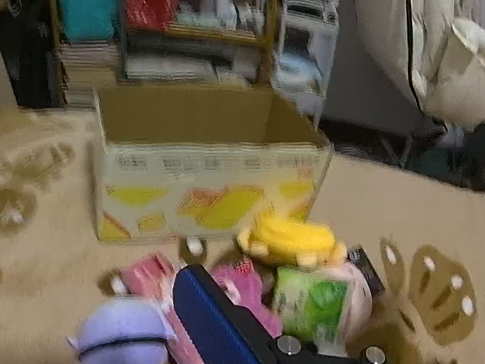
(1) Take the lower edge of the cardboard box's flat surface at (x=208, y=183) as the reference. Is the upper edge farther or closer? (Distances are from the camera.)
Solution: closer
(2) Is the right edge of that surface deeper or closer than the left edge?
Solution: deeper
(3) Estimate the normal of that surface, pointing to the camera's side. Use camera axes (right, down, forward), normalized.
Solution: (0.36, 0.62, -0.70)
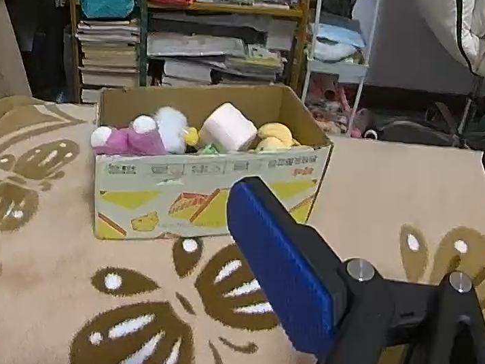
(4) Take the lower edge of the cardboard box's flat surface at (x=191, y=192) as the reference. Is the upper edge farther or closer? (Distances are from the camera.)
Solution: closer
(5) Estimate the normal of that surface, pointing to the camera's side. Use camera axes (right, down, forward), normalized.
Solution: (0.28, 0.65, -0.71)
